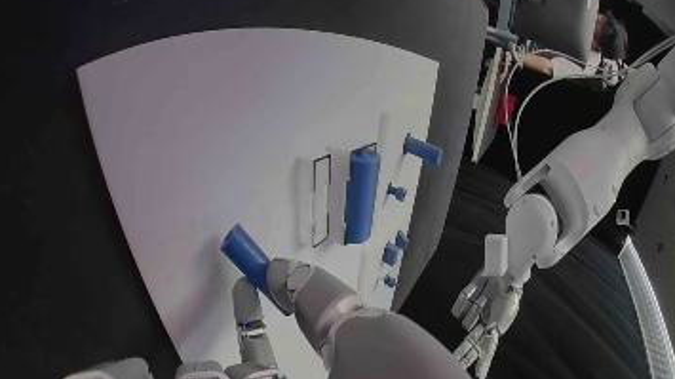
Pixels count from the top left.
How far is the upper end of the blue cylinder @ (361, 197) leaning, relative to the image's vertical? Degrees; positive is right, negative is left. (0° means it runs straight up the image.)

6

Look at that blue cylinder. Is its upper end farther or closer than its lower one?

Closer.

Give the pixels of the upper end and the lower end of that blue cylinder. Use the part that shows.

(366, 148) and (355, 244)

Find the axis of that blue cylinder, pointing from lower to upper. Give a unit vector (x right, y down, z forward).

(0.07, -0.92, -0.38)

